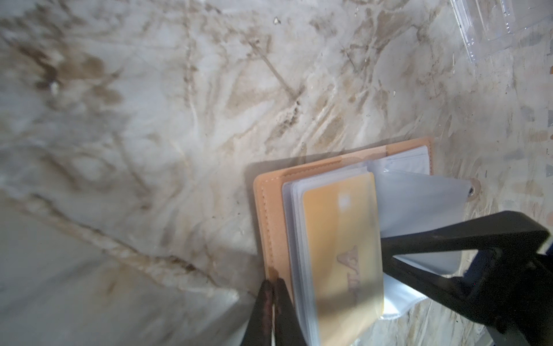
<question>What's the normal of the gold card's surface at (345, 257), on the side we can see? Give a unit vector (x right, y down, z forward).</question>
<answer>x=0.46, y=0.00, z=-0.89</answer>
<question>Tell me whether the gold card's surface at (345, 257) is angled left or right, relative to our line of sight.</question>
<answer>right</answer>
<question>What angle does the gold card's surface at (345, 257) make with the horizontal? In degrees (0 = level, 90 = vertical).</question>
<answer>3°</answer>
